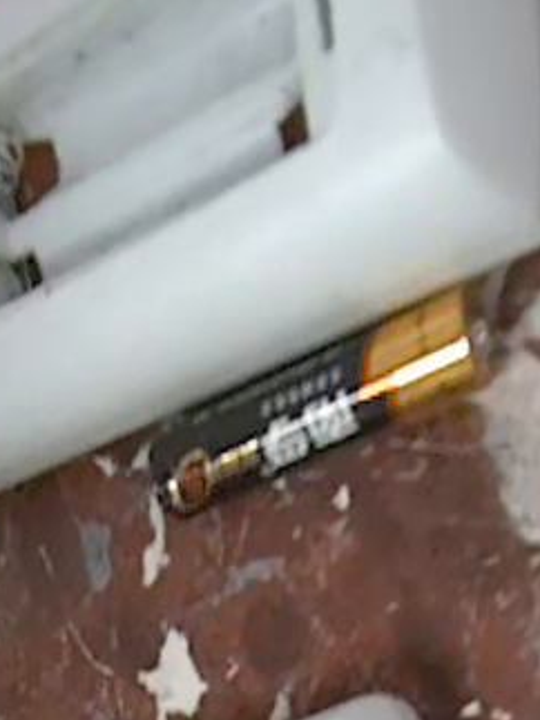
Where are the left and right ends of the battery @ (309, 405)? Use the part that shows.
(151, 478) and (475, 328)
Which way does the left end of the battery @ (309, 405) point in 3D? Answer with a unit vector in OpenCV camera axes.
[-0.84, 0.33, 0.43]
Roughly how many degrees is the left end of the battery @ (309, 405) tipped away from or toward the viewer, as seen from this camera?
25 deg away from the viewer
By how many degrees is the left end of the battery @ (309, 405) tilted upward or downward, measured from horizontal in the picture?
25 deg downward
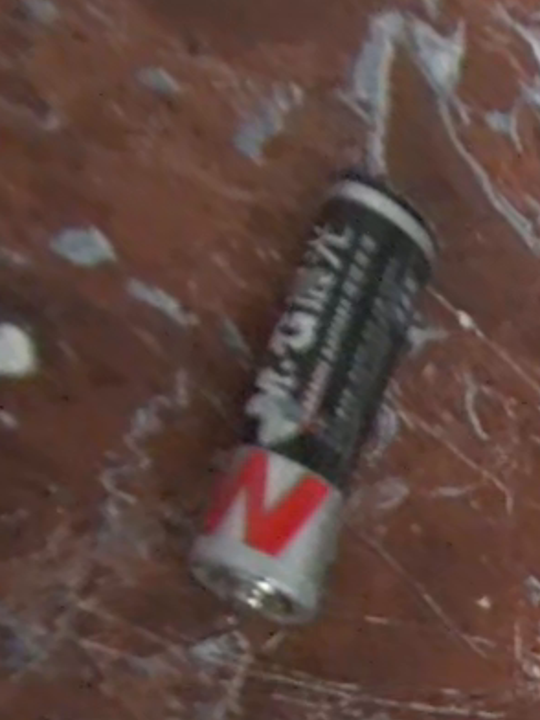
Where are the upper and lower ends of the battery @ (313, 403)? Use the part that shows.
(382, 185) and (246, 611)
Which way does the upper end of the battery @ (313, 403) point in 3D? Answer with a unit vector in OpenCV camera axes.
[0.36, -0.82, 0.44]
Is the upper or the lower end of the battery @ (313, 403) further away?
The upper end
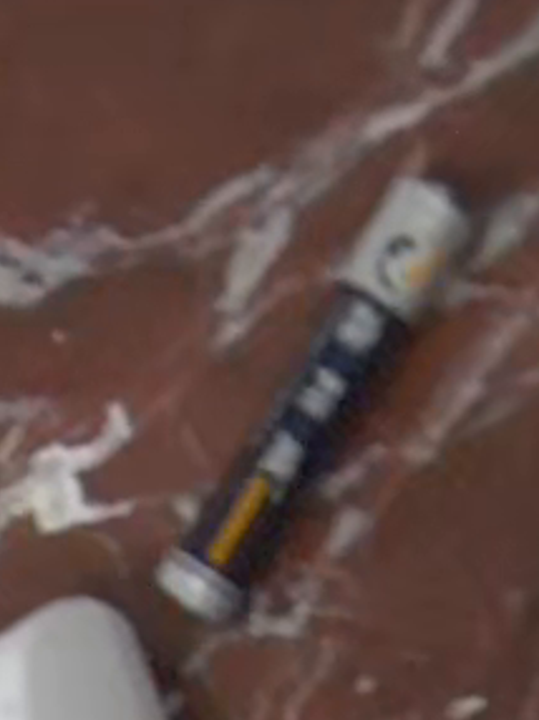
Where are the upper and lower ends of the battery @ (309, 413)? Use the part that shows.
(446, 191) and (189, 609)
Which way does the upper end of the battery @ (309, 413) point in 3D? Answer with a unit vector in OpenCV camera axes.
[0.54, -0.83, 0.15]
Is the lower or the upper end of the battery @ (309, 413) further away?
The upper end
